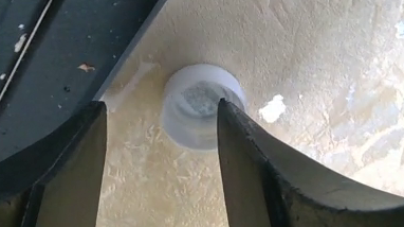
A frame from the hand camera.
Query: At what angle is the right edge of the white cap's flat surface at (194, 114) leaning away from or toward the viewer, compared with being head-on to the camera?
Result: Toward the viewer by 4 deg
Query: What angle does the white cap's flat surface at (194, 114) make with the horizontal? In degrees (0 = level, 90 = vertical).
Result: 6 deg
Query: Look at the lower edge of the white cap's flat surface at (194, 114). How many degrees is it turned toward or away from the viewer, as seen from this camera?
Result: Away from the viewer by 40 deg
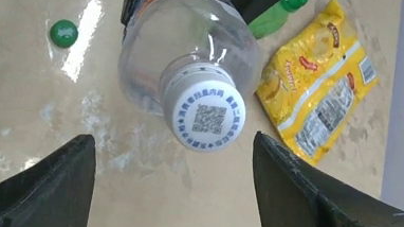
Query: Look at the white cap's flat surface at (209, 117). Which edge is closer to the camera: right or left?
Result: The left edge
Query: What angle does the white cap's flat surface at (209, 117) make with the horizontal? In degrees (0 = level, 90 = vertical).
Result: 35 deg
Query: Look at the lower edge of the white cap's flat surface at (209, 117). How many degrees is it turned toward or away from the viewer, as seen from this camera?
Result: Away from the viewer by 24 deg
